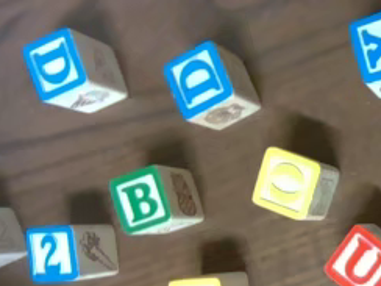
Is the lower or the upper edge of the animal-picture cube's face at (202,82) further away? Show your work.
Normal (right, down, forward): (-0.55, -0.12, -0.83)
Result: upper
